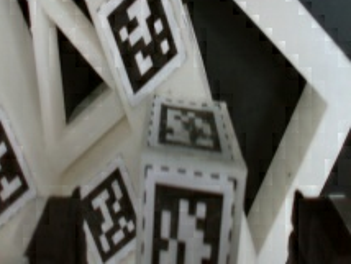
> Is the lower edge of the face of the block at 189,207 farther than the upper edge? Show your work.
Normal (right, down, forward): (-0.01, 0.40, -0.92)
Result: Yes
